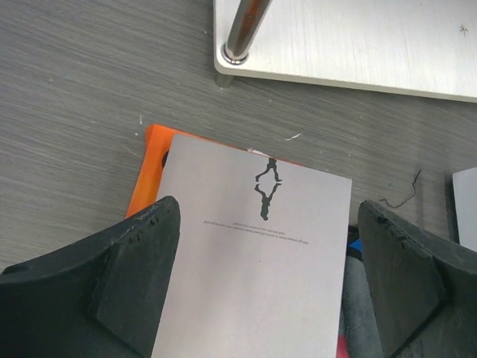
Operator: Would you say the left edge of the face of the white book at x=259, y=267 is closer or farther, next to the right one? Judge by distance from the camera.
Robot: Closer
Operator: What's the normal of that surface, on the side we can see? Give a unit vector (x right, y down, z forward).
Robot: (0.22, -0.21, -0.95)
